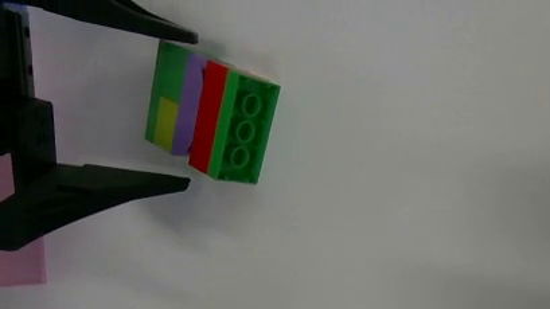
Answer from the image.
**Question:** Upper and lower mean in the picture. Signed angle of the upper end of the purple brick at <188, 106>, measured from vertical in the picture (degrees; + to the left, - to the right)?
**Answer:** -11

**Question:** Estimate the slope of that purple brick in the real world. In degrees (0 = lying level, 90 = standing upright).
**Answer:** 1°.

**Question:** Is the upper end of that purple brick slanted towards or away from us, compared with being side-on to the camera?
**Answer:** Towards.

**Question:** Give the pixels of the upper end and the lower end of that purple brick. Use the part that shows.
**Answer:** <198, 54> and <179, 155>

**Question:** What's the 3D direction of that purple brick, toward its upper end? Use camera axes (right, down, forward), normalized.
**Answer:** (0.28, -0.94, -0.21)

